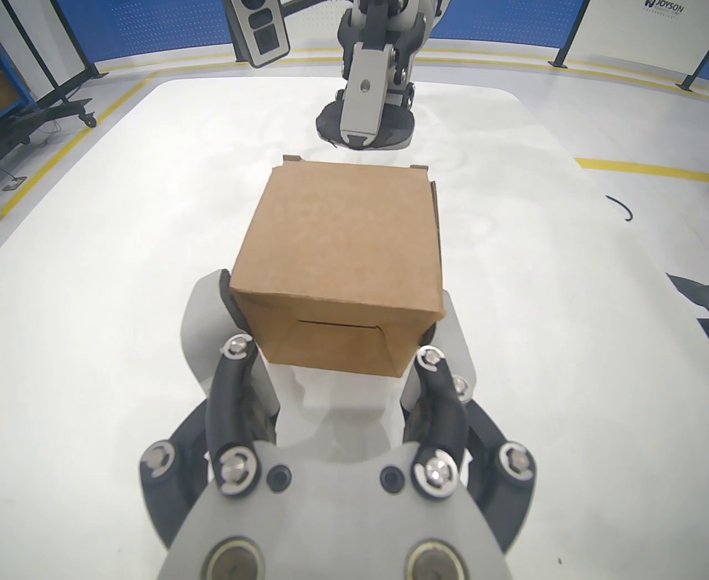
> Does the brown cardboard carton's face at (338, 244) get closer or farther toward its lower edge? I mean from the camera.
closer
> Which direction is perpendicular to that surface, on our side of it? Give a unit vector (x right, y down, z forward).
[0.05, -0.58, -0.81]
